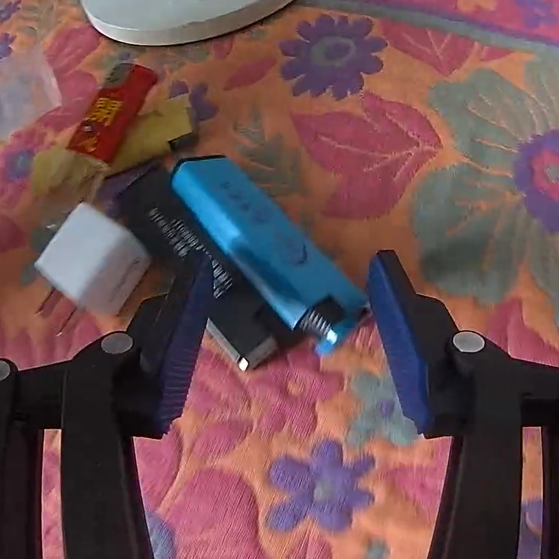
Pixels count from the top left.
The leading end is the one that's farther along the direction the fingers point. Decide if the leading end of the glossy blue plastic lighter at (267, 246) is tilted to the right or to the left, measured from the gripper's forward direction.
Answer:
to the left
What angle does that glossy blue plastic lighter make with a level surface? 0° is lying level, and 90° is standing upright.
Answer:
0°
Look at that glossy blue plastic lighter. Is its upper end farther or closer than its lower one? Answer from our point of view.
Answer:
farther
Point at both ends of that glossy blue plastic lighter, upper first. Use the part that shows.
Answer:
(188, 154) and (348, 335)
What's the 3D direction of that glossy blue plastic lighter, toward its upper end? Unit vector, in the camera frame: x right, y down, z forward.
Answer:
(-0.63, -0.72, 0.27)
